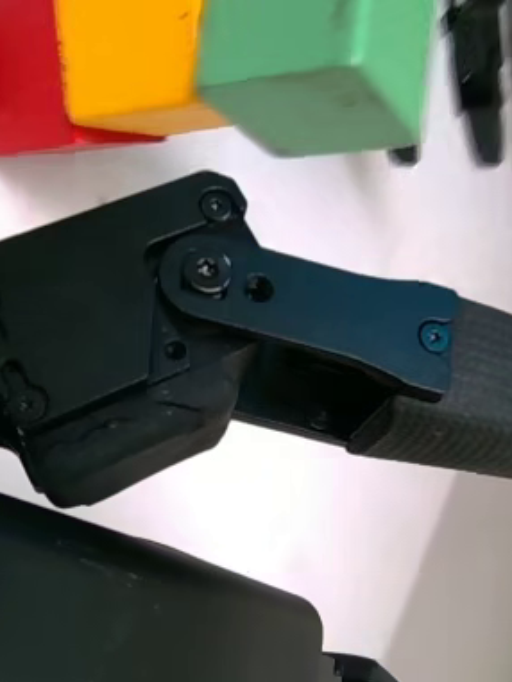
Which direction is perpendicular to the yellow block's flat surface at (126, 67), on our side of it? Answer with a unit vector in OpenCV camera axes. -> [-0.51, 0.23, -0.83]
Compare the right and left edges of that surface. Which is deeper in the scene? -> left
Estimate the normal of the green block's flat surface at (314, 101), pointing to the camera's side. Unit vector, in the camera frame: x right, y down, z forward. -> [-0.12, 0.99, -0.11]
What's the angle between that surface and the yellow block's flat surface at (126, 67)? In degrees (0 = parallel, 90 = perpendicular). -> 68°
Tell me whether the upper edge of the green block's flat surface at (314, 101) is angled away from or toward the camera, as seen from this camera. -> toward
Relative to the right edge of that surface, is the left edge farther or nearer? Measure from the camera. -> farther
